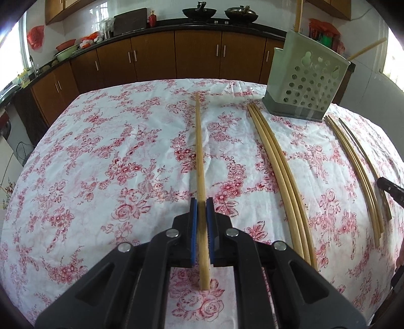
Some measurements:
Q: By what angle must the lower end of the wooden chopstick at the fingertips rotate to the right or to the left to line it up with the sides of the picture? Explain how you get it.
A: Ends: lower <204, 290>; upper <197, 92>
Result: Turn it left by 2 deg
